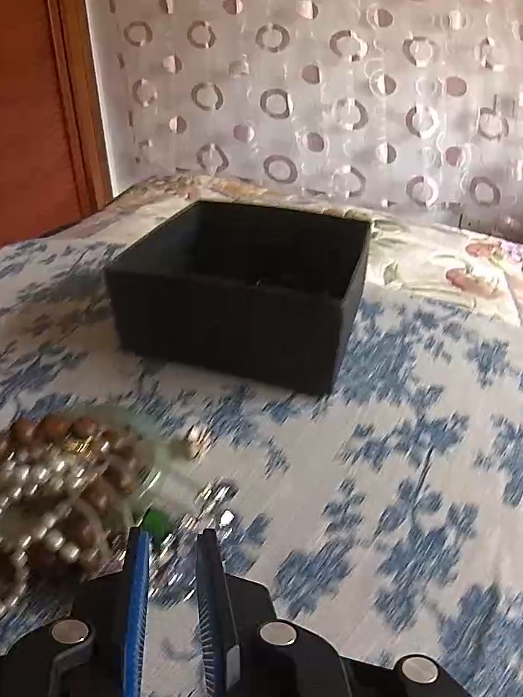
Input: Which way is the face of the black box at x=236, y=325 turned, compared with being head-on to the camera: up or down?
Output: Down.
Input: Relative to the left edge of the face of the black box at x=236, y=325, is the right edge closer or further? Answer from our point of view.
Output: Closer.
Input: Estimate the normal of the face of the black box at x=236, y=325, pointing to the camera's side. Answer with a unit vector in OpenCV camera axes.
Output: [-0.31, 0.55, -0.78]
